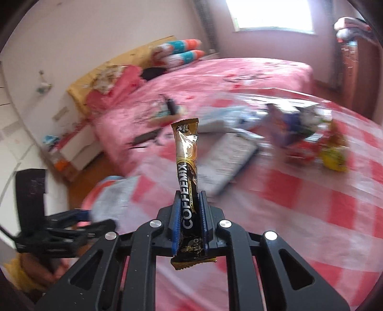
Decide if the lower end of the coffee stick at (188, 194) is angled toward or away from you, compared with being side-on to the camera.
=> toward
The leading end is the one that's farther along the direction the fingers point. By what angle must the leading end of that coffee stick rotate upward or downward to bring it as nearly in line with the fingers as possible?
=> turn it 48 deg down
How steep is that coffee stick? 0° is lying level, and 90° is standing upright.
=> 18 deg
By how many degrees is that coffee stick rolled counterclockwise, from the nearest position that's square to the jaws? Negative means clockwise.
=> 4
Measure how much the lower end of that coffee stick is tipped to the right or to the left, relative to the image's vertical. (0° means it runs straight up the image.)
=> 3 deg right
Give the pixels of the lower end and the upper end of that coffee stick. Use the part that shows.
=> (192, 269) and (185, 118)
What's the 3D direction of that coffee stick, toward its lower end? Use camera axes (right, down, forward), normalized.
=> (0.05, 0.88, -0.48)
